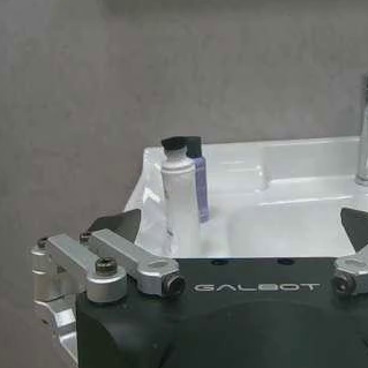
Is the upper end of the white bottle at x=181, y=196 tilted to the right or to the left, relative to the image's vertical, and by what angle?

6° to the left

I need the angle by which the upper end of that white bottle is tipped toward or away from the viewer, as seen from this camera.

18° toward the viewer

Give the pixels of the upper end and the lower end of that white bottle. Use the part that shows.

x=174, y=137 and x=187, y=258

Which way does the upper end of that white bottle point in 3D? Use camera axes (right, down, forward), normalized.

x=-0.10, y=-0.96, z=-0.27

